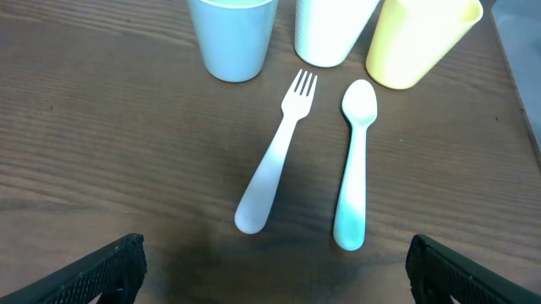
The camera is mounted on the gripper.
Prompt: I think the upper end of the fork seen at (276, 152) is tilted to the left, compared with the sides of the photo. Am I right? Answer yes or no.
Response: No

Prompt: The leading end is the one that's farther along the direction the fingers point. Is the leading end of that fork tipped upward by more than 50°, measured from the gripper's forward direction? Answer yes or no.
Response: No

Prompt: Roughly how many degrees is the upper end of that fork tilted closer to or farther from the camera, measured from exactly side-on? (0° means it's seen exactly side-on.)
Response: 36° farther from the camera

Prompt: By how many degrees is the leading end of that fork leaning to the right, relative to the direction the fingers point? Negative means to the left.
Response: 21

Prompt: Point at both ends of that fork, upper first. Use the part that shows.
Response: (308, 72) and (244, 232)

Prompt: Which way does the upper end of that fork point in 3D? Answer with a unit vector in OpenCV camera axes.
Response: [0.32, -0.78, 0.53]

